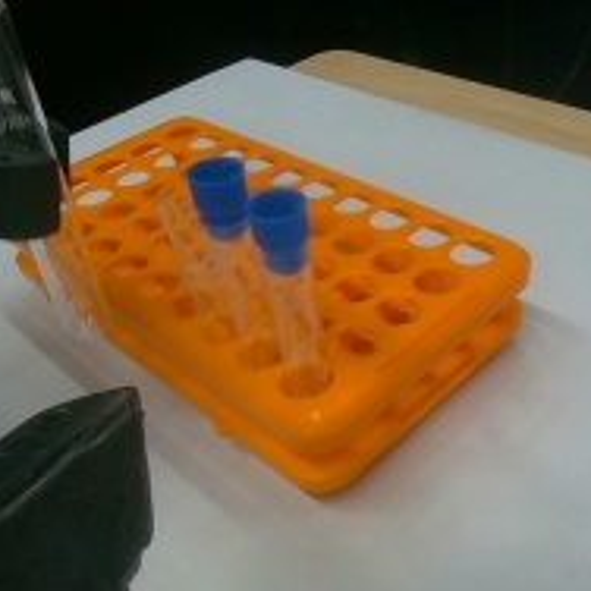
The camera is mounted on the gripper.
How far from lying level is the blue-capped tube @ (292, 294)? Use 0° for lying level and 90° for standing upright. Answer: 84°.
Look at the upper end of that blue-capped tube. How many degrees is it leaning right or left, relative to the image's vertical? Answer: 9° left.
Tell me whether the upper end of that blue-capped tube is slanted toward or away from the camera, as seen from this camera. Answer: Toward.
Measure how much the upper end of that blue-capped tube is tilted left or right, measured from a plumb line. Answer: 3° right.
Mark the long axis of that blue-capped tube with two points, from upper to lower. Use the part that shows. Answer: (274, 189) and (309, 395)
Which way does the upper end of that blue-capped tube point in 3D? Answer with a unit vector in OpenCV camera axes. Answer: [-0.11, -0.75, -0.65]
